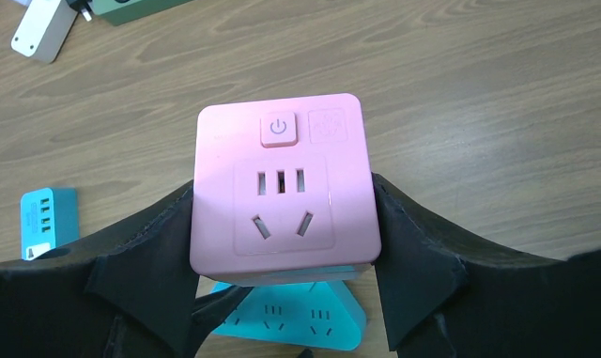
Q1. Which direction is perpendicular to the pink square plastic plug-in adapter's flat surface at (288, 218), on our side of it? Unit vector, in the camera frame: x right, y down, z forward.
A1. [-0.05, -0.24, -0.97]

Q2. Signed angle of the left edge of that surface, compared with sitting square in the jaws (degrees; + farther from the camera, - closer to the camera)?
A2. 2

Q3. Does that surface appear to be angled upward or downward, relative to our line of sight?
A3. Up

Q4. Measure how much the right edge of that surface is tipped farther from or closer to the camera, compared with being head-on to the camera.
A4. Closer by 5°

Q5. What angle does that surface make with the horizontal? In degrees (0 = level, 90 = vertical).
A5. 17°

